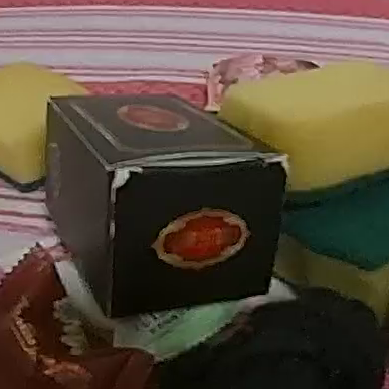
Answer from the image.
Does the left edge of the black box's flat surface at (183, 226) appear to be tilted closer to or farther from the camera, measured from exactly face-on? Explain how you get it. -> Normal (right, down, forward): [0.33, 0.37, -0.87]
Result: closer
